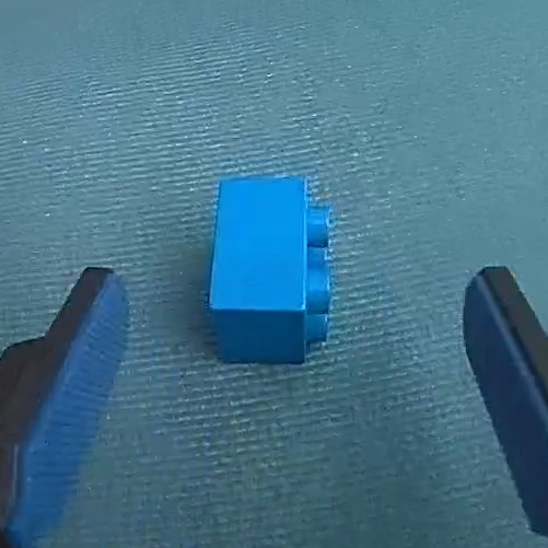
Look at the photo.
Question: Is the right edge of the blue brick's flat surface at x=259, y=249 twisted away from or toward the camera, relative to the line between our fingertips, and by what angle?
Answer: toward the camera by 4°

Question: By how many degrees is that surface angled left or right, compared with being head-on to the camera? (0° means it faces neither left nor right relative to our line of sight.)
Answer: left by 7°

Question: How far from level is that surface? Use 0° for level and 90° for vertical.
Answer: 3°

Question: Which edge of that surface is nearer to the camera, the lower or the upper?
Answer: the lower edge

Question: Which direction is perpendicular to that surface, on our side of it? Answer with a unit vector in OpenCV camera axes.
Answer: [-0.09, -0.44, -0.89]

